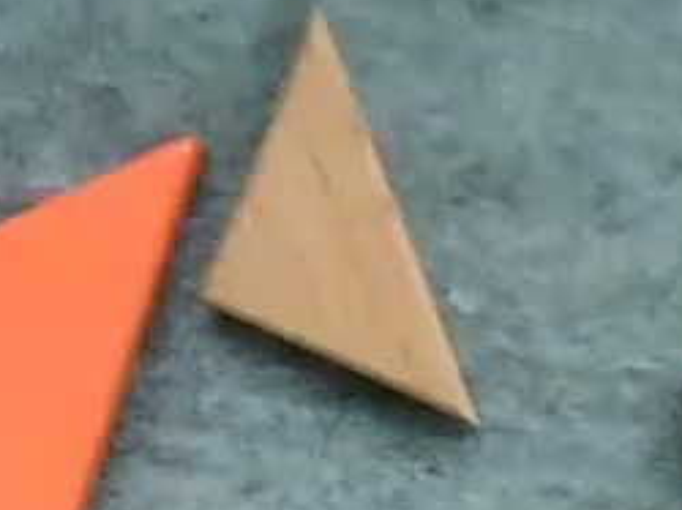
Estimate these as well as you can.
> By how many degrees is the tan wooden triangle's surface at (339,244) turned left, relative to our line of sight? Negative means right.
0
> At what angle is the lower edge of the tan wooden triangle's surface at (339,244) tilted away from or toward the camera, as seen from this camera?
0°
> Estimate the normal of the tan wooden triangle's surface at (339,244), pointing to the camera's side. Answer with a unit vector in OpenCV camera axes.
x=0.00, y=0.00, z=-1.00
